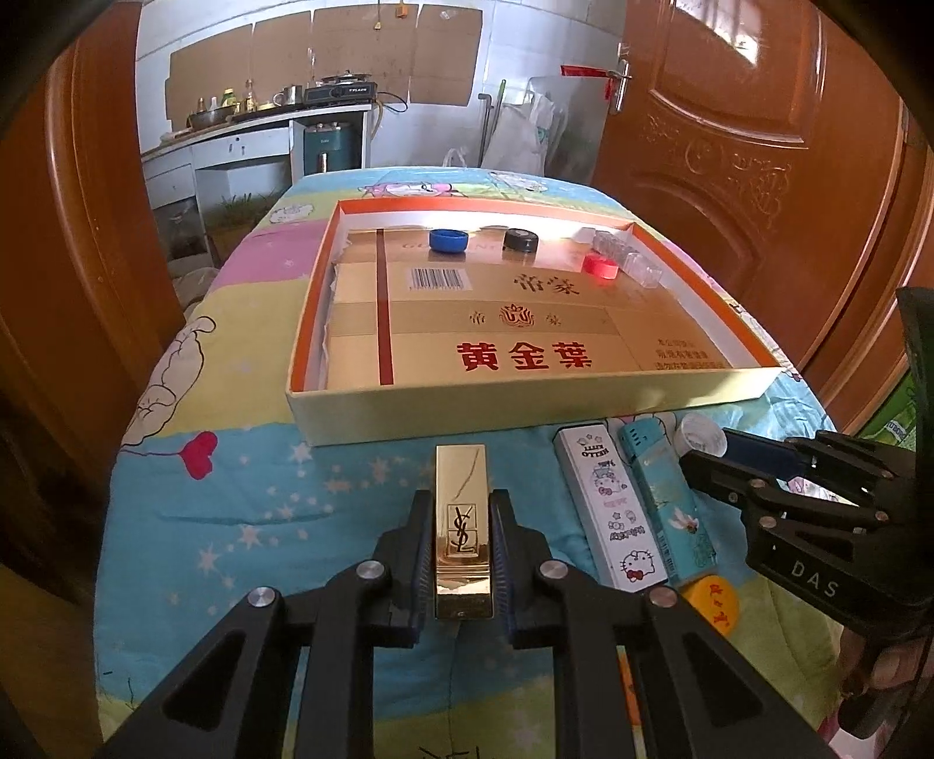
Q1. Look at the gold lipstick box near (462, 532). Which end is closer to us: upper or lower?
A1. The lower end.

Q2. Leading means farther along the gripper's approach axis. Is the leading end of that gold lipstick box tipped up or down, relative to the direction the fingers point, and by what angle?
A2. 43° up.

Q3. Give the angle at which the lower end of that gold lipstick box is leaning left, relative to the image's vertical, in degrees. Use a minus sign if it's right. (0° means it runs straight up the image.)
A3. -1

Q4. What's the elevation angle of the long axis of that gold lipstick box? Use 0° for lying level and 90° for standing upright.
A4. 7°.

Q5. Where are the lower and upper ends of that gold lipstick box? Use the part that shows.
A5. (464, 619) and (461, 445)

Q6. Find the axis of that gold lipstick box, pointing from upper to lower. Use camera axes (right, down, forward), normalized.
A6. (0.02, 0.81, -0.59)

